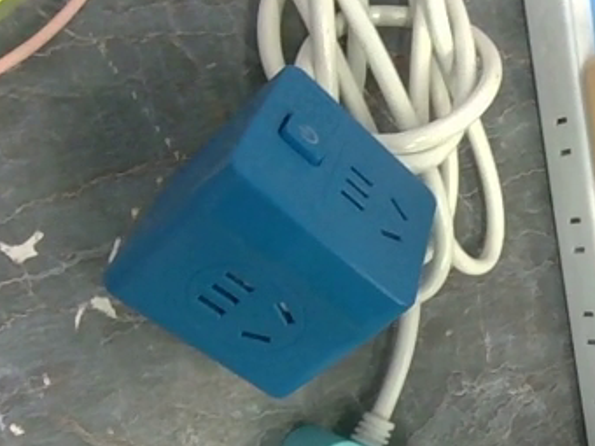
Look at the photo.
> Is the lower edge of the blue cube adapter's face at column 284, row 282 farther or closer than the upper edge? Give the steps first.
Normal (right, down, forward): [-0.23, 0.53, -0.82]
Result: farther
